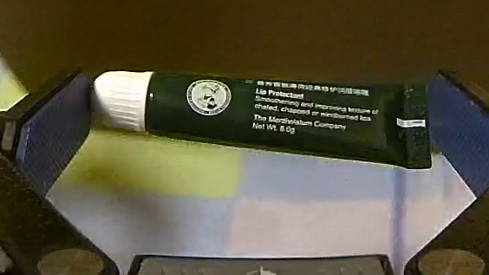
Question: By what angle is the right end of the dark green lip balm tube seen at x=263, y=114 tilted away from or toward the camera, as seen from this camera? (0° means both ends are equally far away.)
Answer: toward by 1°

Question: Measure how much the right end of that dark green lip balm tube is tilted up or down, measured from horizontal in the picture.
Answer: down by 6°

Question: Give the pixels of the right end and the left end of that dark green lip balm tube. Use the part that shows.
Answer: x=433, y=127 and x=93, y=91

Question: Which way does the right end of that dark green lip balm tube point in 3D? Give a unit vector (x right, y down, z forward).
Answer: (0.99, 0.11, -0.04)

